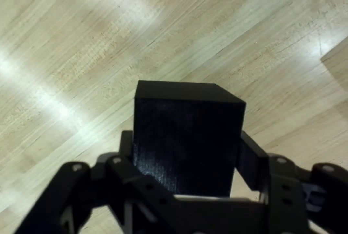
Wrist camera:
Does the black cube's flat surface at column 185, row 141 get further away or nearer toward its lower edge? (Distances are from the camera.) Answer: further away
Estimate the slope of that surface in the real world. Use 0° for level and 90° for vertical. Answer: 5°
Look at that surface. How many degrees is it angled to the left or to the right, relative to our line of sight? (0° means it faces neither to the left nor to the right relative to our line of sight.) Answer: 8° right
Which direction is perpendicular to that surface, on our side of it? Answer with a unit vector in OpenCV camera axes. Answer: x=0.08, y=0.28, z=-0.96
